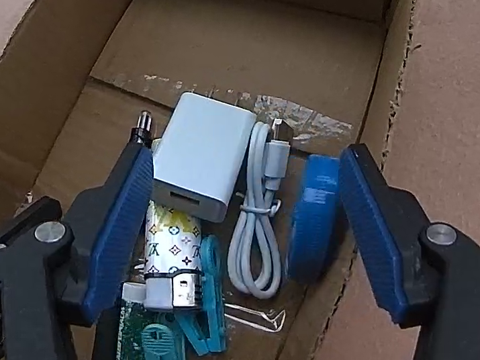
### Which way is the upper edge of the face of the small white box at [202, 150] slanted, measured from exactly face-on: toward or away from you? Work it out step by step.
Normal (right, down, forward): x=0.10, y=-0.45, z=-0.89
Result: away

